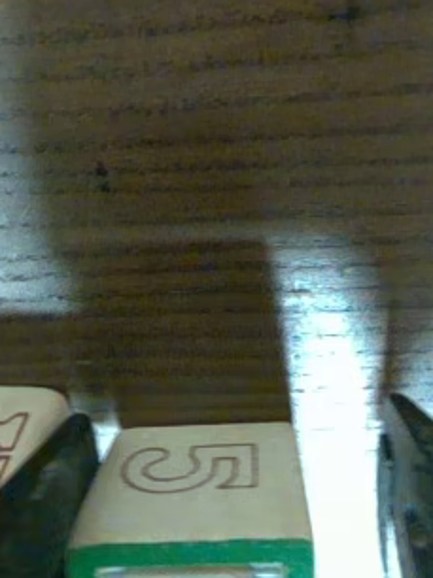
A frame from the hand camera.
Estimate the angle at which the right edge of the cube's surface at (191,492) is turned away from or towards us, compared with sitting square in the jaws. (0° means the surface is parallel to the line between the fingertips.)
1° towards
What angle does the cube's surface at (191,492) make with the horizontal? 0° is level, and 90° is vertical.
78°
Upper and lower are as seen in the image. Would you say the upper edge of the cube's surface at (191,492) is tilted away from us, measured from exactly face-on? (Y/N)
Y
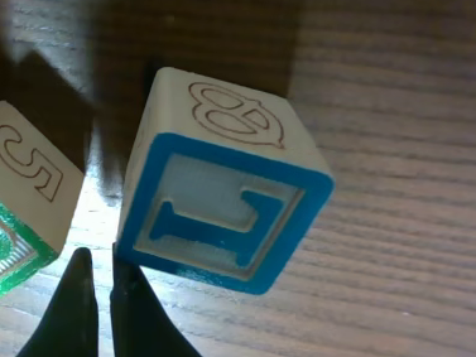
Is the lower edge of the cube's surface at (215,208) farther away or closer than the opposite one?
farther away
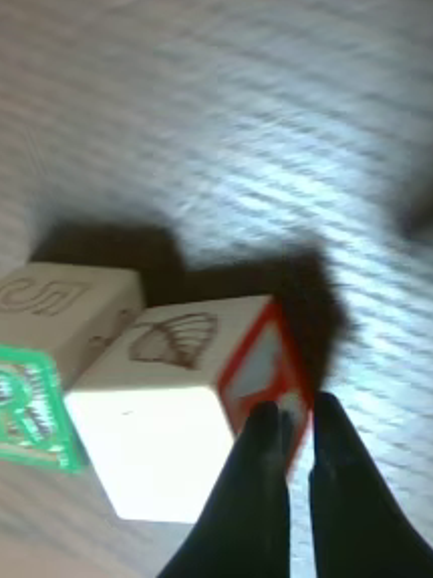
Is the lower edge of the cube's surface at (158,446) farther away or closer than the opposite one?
farther away
